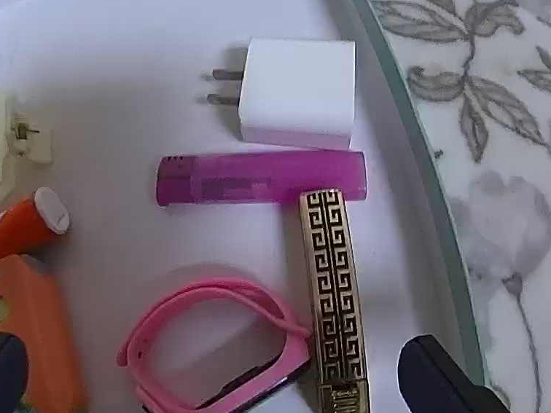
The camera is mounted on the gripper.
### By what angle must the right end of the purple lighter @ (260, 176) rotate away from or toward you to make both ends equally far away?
turn it away from me by 8°

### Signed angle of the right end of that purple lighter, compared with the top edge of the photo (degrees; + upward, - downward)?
5

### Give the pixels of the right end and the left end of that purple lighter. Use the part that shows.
(366, 168) and (154, 186)

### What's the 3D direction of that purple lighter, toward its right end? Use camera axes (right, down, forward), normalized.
x=0.99, y=-0.08, z=-0.10

